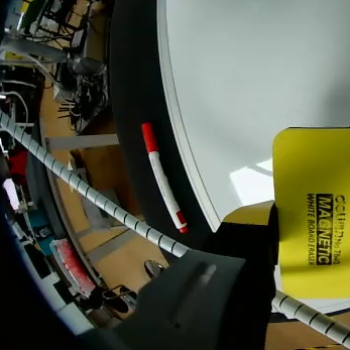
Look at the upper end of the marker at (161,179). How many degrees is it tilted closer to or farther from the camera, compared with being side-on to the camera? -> Closer by 1 degree
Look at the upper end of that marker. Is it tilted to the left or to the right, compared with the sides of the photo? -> Left
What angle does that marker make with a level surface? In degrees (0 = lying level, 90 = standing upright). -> 1 degree
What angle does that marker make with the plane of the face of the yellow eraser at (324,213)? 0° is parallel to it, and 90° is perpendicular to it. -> 3 degrees
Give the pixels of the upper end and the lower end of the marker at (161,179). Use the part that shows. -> (145,122) and (184,233)
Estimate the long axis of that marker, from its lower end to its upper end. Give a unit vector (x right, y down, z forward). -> x=-0.33, y=-0.94, z=-0.01
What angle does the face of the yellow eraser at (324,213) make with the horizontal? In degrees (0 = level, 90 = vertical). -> 3 degrees
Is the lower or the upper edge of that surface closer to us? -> Upper
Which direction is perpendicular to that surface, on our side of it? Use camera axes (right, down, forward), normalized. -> x=-0.64, y=0.18, z=-0.75
